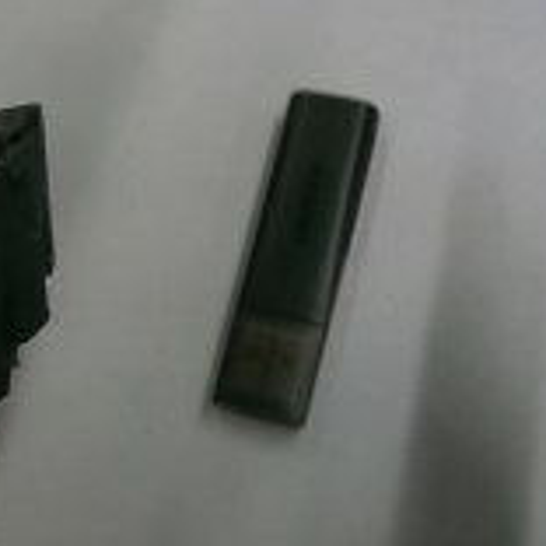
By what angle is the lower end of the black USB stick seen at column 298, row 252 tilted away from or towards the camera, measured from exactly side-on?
18 degrees towards.

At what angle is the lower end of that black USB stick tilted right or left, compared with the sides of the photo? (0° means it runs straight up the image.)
14 degrees left.

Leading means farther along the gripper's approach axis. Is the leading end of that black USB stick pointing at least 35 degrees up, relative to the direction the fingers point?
Yes.

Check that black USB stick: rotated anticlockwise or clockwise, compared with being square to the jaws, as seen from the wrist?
Clockwise.

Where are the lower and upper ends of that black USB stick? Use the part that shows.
column 257, row 418 and column 337, row 95

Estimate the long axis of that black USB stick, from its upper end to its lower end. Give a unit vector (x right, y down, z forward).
(-0.24, 0.93, -0.27)

